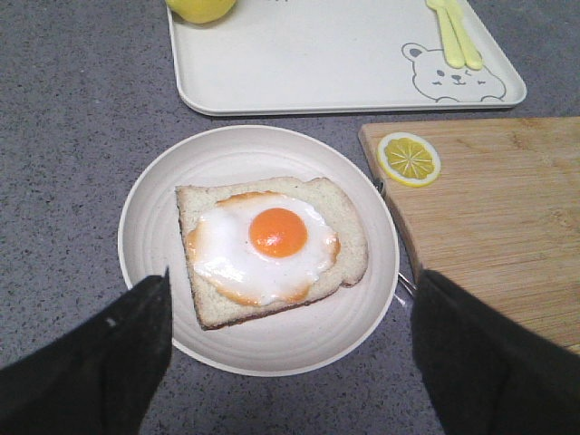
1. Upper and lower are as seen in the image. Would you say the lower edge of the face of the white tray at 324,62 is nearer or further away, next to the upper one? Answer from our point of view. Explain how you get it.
Normal (right, down, forward): (0.18, -0.52, -0.84)
Result: nearer
